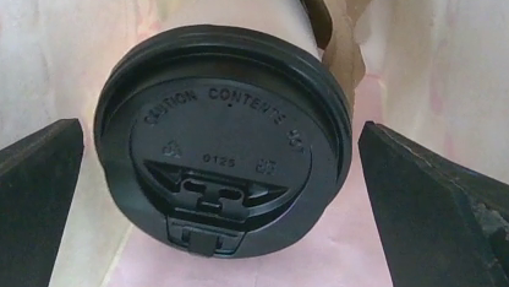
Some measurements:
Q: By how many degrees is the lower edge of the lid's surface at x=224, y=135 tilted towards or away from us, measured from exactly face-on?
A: away by 41°
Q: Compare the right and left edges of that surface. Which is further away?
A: left
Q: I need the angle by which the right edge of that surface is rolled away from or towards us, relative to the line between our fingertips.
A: towards by 7°
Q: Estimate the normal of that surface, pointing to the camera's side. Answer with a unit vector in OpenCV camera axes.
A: x=-0.08, y=0.66, z=-0.75
